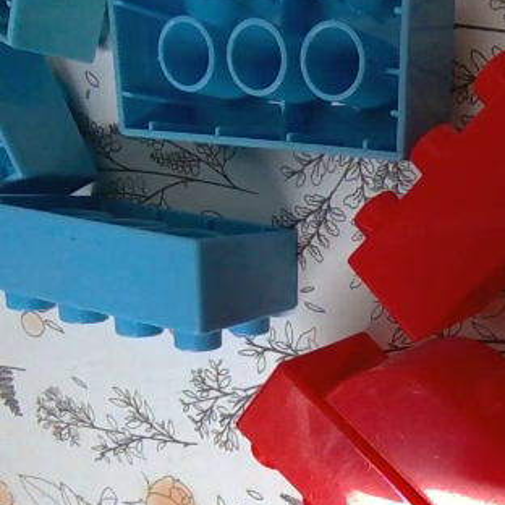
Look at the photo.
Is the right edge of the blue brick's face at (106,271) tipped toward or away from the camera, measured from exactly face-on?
toward
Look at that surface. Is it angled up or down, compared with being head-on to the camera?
down
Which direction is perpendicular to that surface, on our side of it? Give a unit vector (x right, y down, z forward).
(-0.63, 0.11, -0.77)
